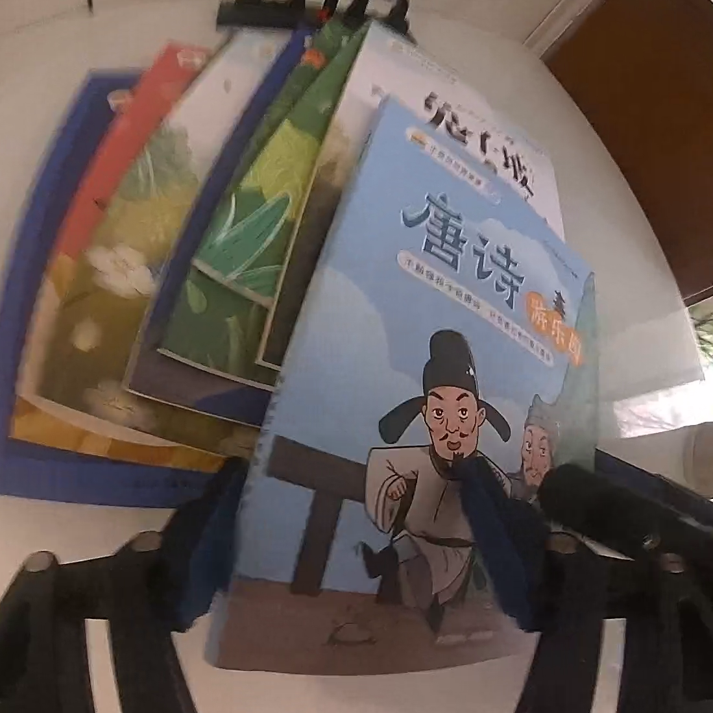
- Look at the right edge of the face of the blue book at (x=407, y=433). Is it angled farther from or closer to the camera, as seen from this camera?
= farther
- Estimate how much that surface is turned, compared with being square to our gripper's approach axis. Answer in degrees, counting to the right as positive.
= 29
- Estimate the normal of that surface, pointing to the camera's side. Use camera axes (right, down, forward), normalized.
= x=0.45, y=-0.20, z=-0.87
